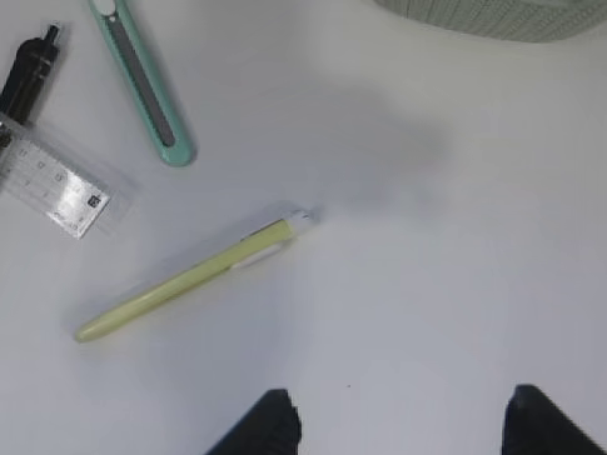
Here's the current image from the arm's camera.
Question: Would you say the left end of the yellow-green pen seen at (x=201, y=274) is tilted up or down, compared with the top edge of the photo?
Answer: Down

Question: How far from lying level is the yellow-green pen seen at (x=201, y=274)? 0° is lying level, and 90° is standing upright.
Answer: 1°

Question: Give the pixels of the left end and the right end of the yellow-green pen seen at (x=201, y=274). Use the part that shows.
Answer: (x=75, y=339) and (x=312, y=216)

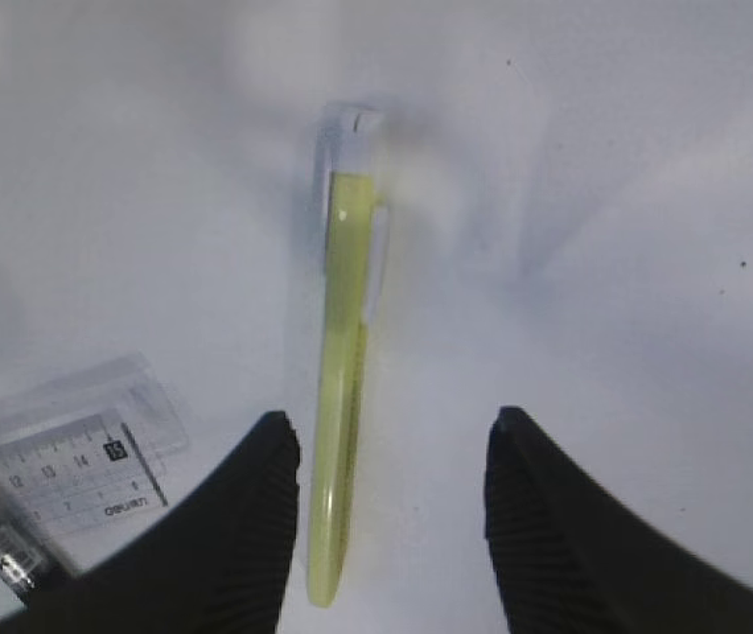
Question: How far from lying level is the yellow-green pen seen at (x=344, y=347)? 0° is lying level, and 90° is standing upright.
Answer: 2°

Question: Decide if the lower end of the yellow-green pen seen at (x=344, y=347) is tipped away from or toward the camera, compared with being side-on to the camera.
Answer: Away from the camera

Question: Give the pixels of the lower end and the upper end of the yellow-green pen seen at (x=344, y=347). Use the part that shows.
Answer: (x=322, y=605) and (x=363, y=108)

